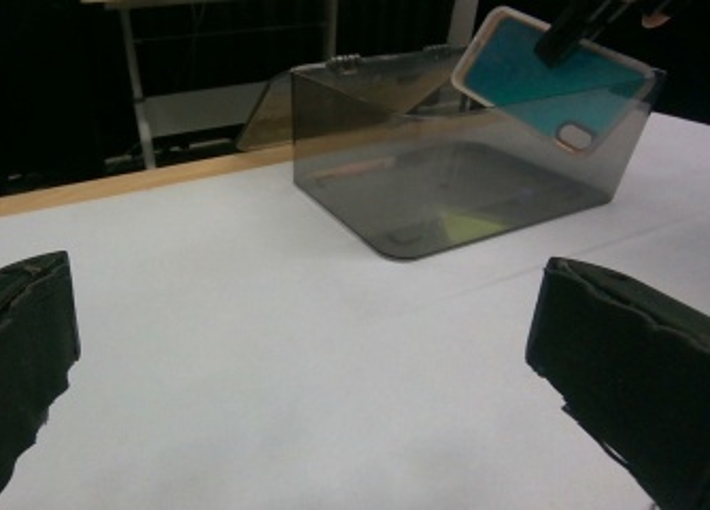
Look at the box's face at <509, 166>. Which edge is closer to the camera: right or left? Left.
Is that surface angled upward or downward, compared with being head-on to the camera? Down.
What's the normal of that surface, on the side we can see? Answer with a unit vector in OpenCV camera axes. (0.53, 0.50, -0.69)
